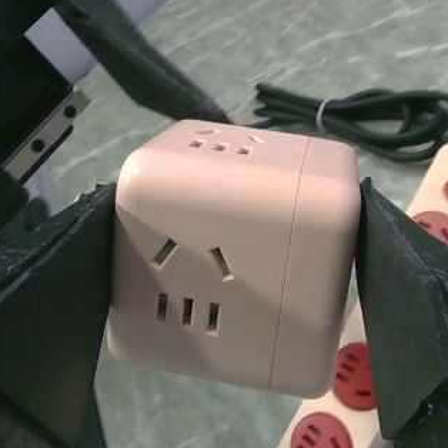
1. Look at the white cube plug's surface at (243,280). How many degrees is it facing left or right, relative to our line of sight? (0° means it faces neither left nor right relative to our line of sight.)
Left by 10°.
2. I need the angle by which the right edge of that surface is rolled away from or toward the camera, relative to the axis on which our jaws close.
Toward by 7°.
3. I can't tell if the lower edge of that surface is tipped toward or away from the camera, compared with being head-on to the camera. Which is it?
Away.
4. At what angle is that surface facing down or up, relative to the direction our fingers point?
Up by 39°.
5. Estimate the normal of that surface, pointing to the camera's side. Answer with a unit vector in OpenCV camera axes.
x=-0.20, y=0.35, z=-0.91
